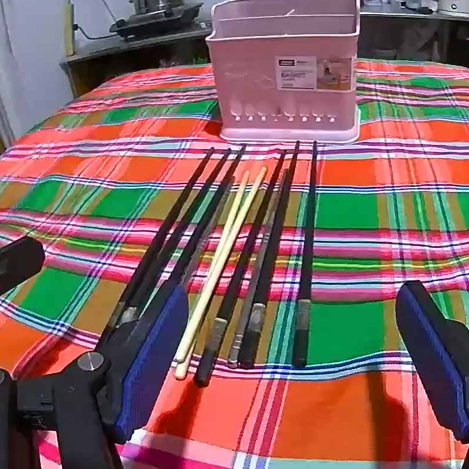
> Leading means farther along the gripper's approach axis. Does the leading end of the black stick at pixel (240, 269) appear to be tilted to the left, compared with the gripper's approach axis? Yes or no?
No
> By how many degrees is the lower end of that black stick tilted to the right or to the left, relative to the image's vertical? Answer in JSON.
{"direction": "left", "degrees": 20}
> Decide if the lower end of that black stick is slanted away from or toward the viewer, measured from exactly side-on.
Toward
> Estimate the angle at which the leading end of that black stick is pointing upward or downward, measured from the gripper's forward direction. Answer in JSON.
{"direction": "up", "degrees": 20}
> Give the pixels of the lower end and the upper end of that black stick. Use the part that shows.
(199, 386) and (283, 152)
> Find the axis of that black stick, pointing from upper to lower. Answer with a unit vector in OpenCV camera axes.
[-0.28, 0.65, -0.71]
